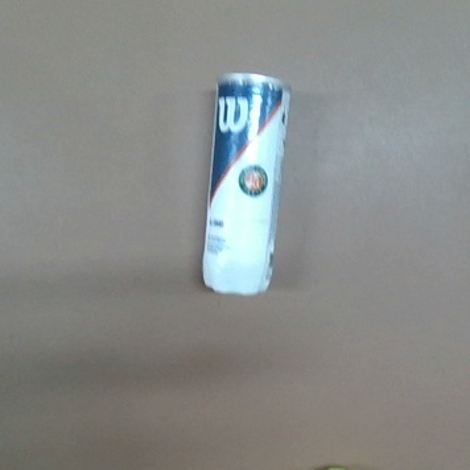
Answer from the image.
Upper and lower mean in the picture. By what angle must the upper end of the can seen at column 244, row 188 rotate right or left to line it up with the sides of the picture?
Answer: Turn it left by 6°.
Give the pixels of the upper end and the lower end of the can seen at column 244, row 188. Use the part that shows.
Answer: column 256, row 74 and column 234, row 294
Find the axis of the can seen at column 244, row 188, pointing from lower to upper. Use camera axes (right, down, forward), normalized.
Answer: (0.10, -0.99, -0.09)
